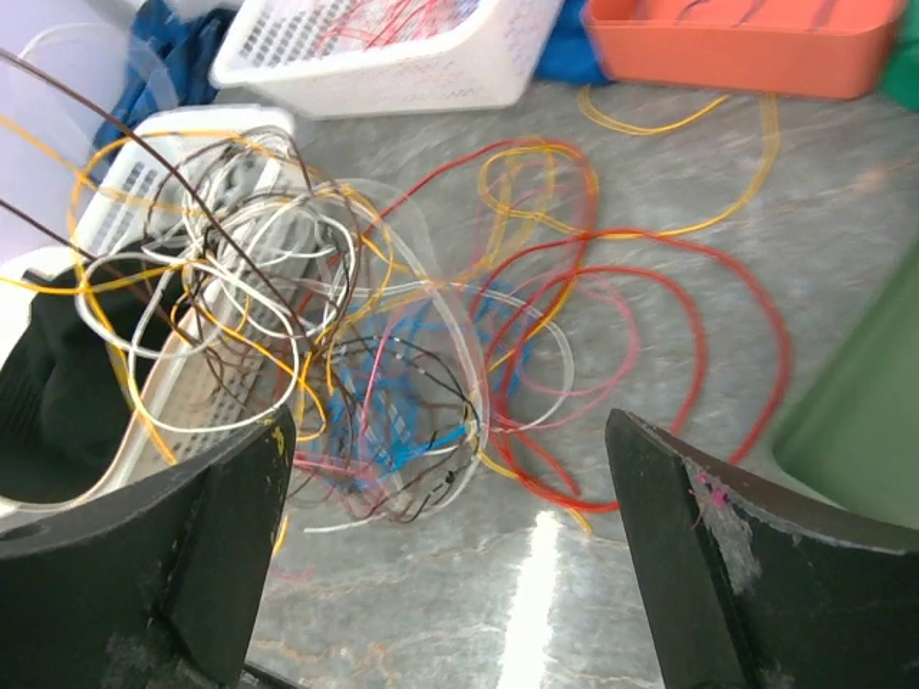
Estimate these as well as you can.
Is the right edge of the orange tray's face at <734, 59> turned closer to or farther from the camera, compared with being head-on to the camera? Closer.
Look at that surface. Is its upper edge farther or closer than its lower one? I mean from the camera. Closer.
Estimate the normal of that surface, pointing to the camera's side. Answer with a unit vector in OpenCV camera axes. [-0.43, 0.90, -0.05]
